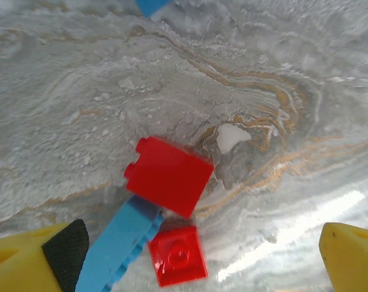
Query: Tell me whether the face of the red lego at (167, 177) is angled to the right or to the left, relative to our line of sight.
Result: left
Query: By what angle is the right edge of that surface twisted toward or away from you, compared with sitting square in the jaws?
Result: 2 degrees toward
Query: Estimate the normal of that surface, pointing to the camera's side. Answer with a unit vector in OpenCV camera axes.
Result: [-0.11, 0.05, -0.99]
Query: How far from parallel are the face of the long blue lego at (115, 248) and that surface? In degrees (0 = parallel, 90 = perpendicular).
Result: 1 degree
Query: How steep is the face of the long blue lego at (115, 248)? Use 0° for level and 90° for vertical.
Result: 1 degree
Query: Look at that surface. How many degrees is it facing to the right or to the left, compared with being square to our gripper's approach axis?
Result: 2 degrees left
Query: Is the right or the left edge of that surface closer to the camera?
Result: right
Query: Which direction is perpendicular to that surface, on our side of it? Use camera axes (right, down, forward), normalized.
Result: [-0.10, 0.06, -0.99]
